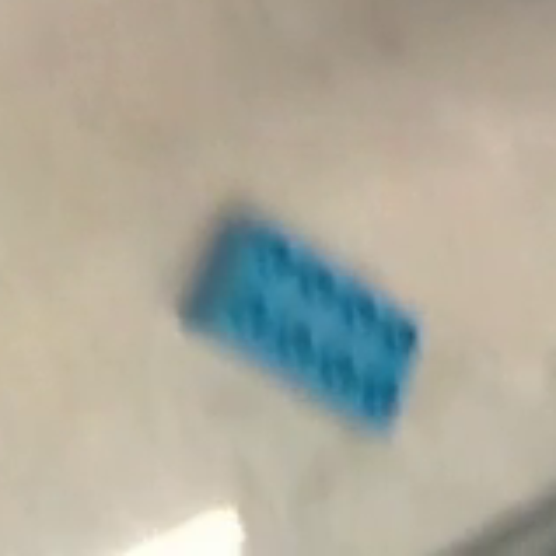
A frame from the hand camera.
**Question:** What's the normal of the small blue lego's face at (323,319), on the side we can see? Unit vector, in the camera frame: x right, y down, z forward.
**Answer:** [0.55, -0.05, -0.84]

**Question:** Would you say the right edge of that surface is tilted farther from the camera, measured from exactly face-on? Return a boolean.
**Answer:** true

